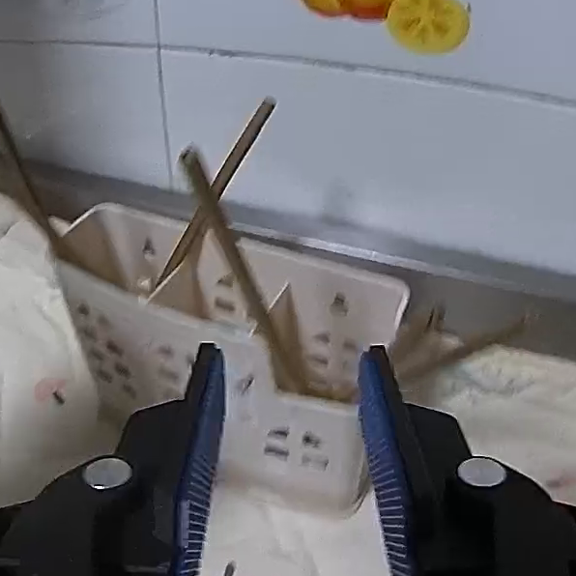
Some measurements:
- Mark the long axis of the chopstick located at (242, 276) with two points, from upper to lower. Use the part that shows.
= (183, 150) and (304, 400)
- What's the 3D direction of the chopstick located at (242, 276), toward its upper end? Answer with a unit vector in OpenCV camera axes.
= [-0.28, -0.67, -0.68]
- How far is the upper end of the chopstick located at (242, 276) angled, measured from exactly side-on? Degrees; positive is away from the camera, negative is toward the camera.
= -43
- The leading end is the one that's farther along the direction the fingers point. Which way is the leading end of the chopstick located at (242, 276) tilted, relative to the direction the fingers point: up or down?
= Down.
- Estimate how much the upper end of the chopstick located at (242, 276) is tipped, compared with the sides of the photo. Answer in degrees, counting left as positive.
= 26
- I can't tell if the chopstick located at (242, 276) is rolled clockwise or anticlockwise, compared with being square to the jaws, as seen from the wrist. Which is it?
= Anticlockwise.
